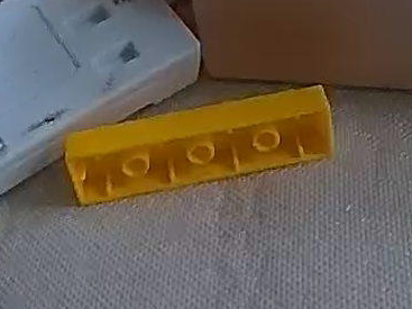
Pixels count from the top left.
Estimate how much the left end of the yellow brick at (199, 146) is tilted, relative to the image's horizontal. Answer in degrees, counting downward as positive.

13

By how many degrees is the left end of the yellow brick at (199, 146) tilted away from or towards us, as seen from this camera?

Away by 5 deg

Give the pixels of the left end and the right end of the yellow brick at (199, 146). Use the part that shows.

(66, 178) and (333, 116)

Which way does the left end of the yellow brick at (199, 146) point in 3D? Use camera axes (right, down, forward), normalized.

x=-0.97, y=0.22, z=0.07

